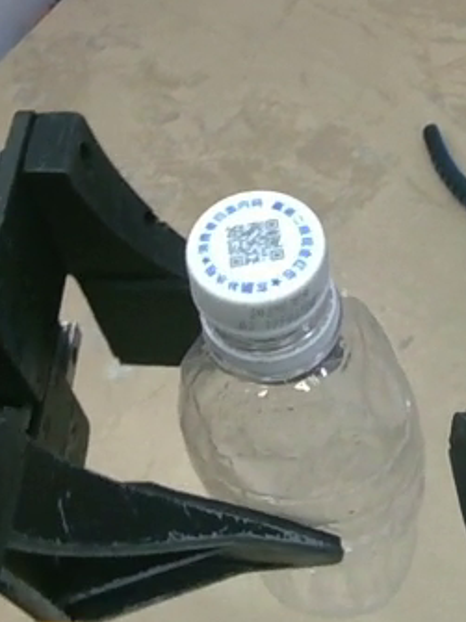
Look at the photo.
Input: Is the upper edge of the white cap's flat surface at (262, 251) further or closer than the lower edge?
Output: Further.
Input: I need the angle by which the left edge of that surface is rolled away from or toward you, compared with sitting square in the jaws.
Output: 12 deg away from me.
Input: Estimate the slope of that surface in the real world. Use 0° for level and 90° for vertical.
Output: 6 deg.
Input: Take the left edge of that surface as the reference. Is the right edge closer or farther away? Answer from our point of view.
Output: Closer.
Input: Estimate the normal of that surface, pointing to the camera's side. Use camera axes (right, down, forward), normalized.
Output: [-0.21, -0.48, -0.85]
